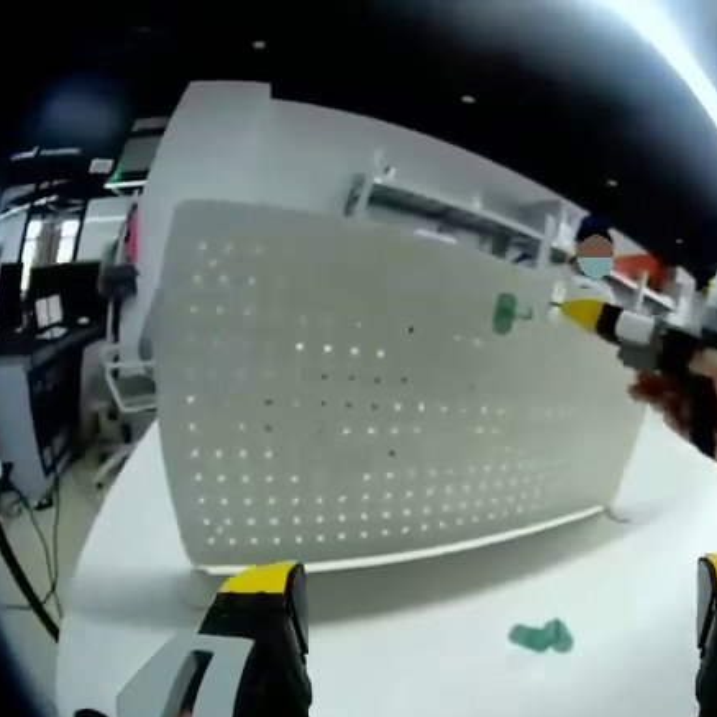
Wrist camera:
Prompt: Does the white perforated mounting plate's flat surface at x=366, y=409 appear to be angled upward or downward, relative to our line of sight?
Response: Down.

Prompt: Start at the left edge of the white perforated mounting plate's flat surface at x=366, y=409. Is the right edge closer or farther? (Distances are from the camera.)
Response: Farther.

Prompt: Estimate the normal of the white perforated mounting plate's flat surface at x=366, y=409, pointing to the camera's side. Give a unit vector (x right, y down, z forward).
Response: (0.22, 0.21, -0.95)

